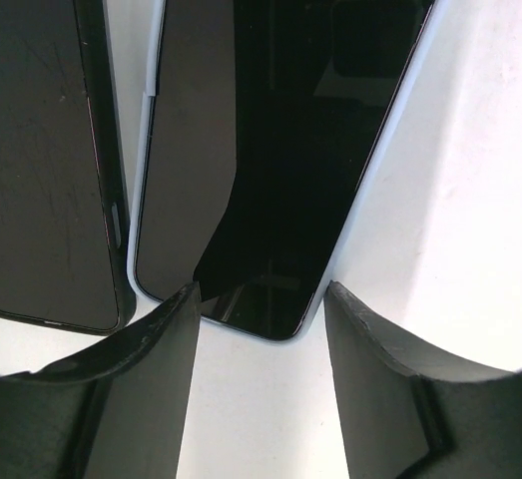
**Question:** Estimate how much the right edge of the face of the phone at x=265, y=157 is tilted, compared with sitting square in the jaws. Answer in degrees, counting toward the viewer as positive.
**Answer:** 10

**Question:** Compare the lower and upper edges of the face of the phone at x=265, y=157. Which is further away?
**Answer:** Lower

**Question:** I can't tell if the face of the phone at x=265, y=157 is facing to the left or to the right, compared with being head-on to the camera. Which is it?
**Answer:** Left

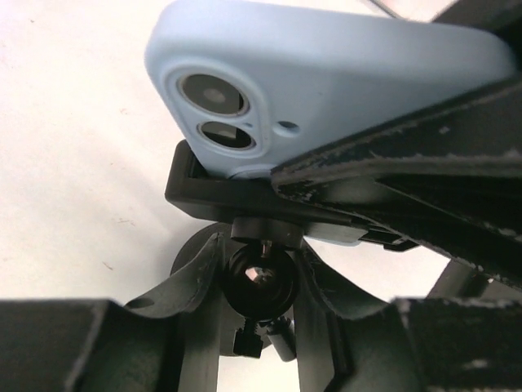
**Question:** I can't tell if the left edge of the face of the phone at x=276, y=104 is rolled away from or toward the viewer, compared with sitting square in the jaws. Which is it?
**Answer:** Away

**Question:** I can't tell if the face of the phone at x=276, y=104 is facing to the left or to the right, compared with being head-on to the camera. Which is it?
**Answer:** Left

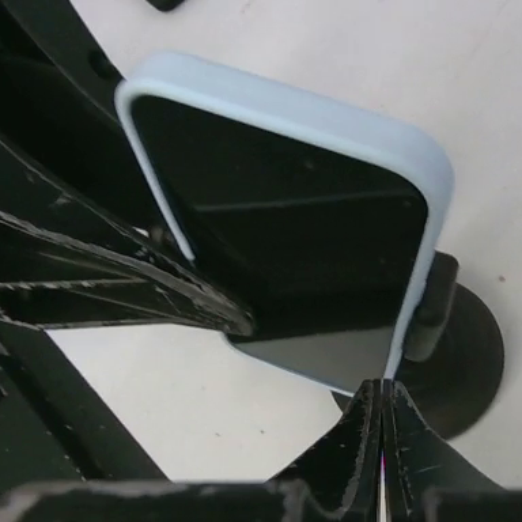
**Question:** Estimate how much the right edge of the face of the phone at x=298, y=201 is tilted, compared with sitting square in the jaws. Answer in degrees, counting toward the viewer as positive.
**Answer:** 15

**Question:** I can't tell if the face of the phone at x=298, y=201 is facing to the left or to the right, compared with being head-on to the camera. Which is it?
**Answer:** Left

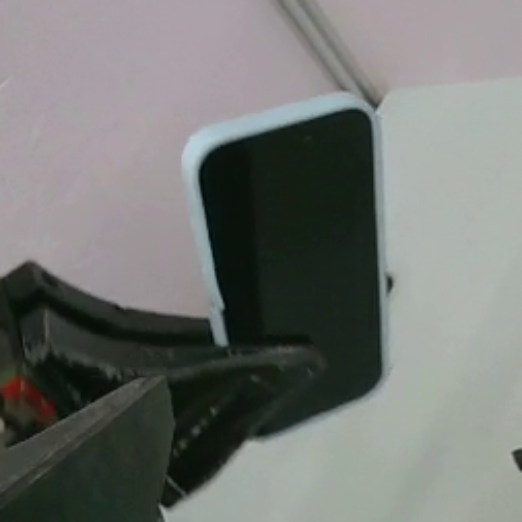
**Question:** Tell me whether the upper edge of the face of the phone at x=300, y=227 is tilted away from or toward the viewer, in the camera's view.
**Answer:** Toward

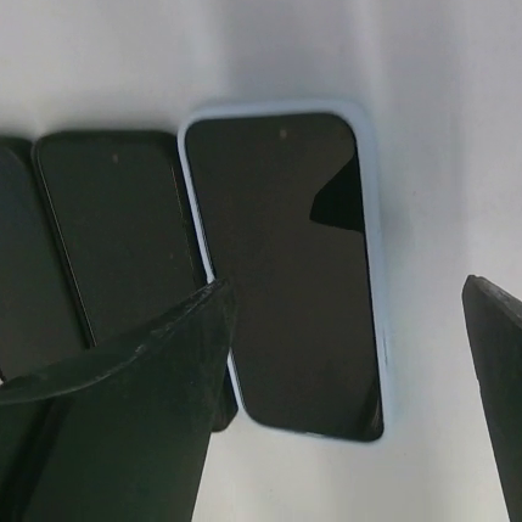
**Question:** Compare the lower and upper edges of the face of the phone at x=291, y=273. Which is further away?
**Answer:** Lower

